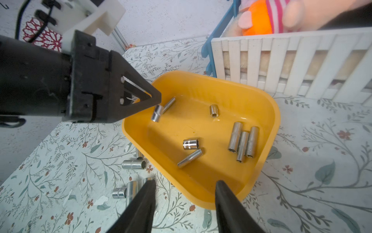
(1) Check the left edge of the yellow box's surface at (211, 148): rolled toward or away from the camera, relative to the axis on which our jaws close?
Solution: Away
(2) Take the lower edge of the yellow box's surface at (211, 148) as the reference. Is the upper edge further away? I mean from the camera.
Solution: Yes
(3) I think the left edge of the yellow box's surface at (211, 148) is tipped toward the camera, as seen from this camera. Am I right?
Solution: No
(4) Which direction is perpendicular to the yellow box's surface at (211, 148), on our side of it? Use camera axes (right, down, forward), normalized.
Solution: [-0.33, -0.55, -0.76]
